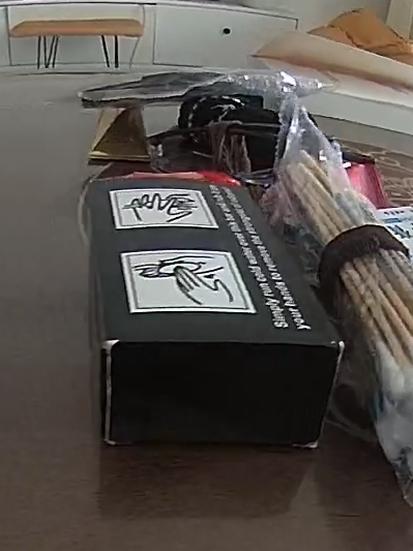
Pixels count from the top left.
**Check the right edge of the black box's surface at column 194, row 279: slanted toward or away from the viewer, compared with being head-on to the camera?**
away

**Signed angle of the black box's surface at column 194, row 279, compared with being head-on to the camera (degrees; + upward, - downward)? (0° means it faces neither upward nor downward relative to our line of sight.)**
58

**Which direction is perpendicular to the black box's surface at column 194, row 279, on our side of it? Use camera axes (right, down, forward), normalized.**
[0.09, -0.84, -0.53]

